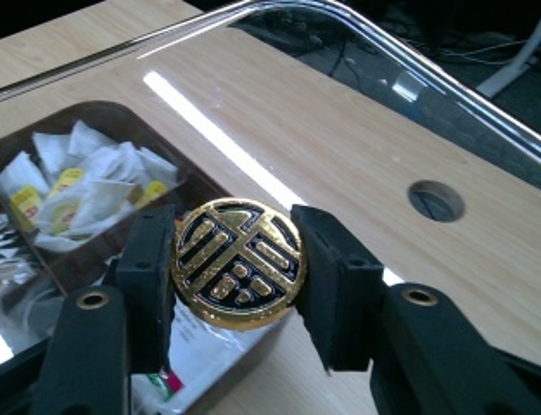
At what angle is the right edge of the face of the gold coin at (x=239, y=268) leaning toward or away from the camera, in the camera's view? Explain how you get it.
Normal (right, down, forward): (0.06, -0.52, -0.85)
Result: 0°
